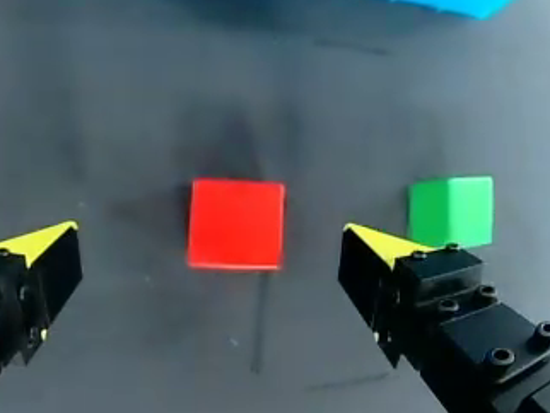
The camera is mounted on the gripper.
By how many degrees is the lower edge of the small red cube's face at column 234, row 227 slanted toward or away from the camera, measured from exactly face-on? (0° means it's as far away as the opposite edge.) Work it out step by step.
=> Normal (right, down, forward): [0.24, 0.00, -0.97]
Result: 4° away from the camera.
